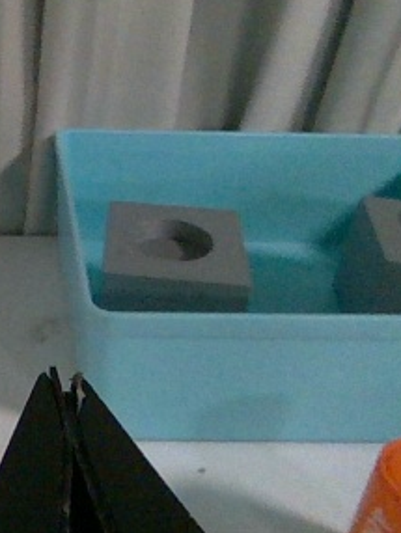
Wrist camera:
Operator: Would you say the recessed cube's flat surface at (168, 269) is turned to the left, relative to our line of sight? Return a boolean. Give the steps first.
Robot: Normal (right, down, forward): [0.16, -0.76, -0.63]
Result: False
